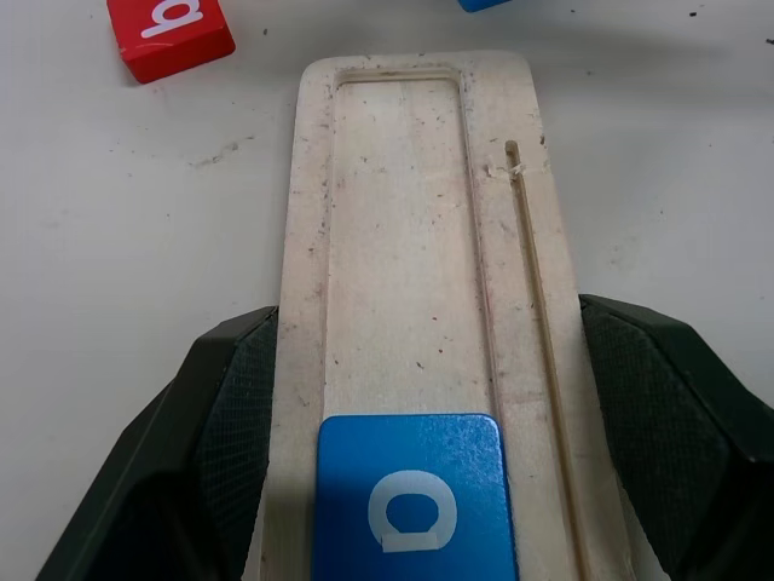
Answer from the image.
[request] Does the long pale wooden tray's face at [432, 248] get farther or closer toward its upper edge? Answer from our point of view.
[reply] Farther.
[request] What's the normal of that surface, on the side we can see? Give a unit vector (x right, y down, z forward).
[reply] x=-0.07, y=-0.39, z=-0.92
